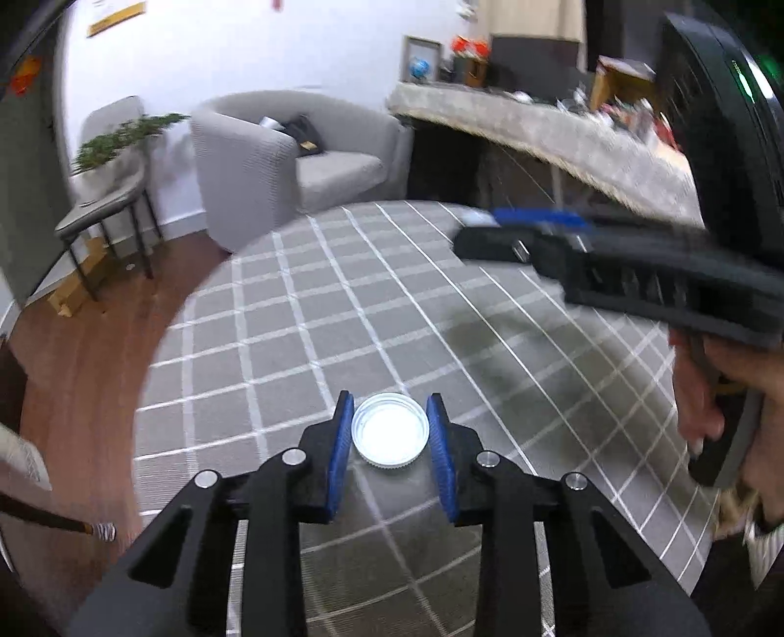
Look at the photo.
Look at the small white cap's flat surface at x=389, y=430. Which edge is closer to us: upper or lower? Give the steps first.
Normal (right, down, forward): [0.00, -0.66, -0.75]
Result: The lower edge
